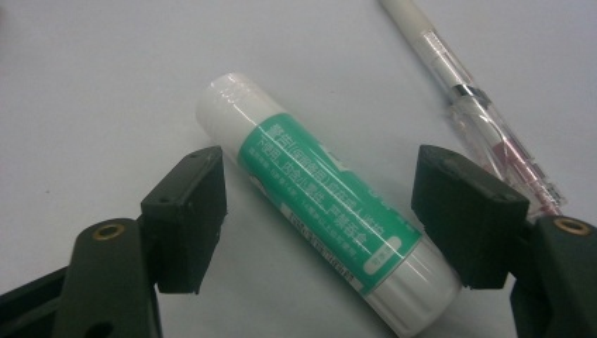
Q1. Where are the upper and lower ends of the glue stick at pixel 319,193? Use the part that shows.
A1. 212,82 and 438,316

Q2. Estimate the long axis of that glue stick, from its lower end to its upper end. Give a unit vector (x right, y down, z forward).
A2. (-0.65, -0.67, 0.35)

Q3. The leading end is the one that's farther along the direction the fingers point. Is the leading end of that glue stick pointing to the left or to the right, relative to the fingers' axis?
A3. left

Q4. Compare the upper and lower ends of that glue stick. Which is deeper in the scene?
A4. upper

